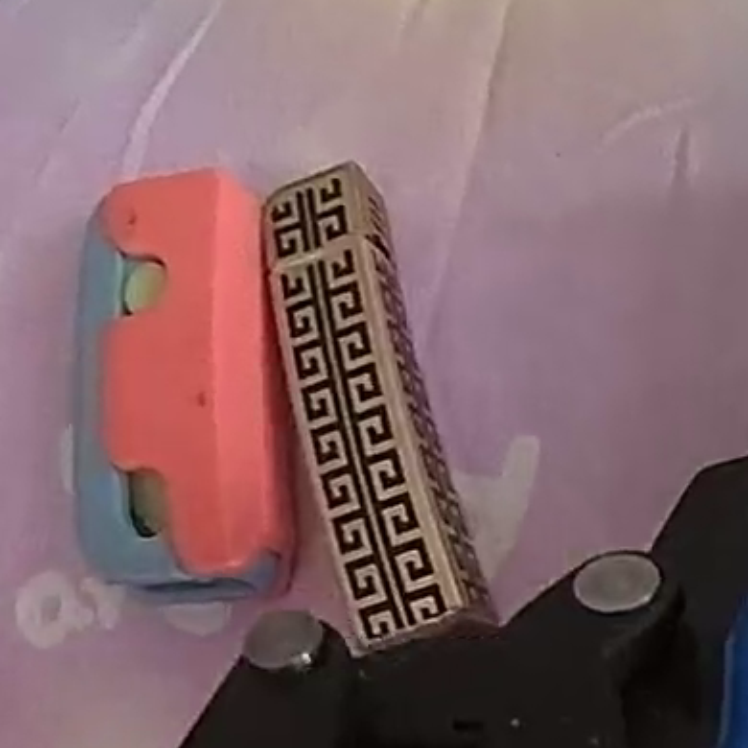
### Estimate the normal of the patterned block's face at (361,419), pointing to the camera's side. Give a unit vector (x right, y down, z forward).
(-0.39, -0.32, -0.86)

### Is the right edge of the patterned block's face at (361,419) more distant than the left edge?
No

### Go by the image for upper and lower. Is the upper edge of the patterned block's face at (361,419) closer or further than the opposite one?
Further

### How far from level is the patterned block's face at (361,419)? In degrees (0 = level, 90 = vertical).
3°

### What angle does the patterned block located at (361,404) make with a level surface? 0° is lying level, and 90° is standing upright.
2°

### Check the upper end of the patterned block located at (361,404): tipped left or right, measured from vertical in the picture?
Left

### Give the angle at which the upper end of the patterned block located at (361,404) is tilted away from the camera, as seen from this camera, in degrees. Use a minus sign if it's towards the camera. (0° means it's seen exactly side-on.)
25

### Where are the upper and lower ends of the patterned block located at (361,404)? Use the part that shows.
(317,168) and (428,635)

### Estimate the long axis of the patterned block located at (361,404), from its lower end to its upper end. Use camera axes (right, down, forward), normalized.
(-0.19, -0.89, 0.42)

